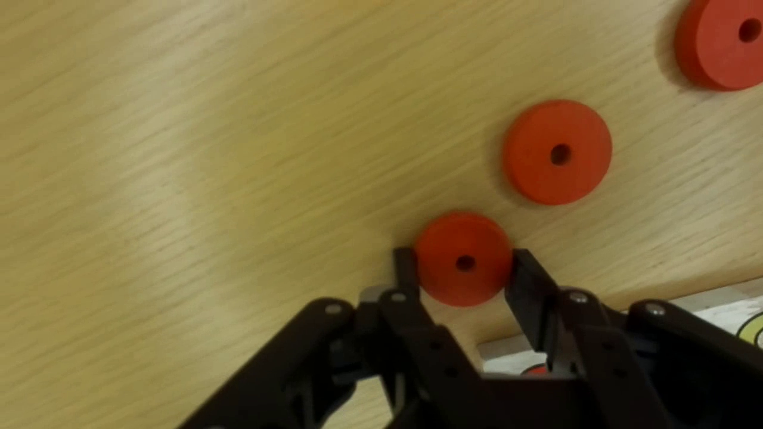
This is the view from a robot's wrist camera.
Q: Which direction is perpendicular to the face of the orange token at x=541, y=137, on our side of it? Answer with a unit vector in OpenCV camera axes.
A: (-0.03, 0.25, -0.97)
